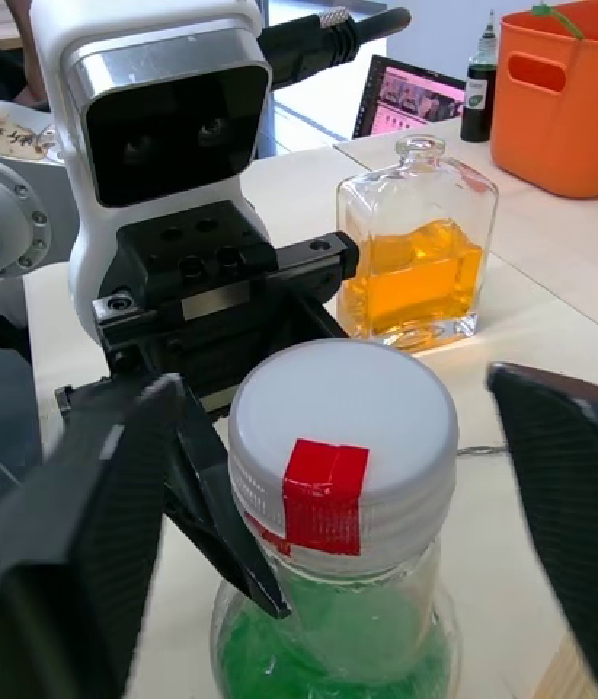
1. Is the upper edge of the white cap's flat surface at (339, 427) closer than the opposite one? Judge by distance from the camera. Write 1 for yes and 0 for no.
0
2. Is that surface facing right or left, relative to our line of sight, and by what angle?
2 degrees left
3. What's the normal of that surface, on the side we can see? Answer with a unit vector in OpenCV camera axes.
x=-0.07, y=-0.73, z=-0.68
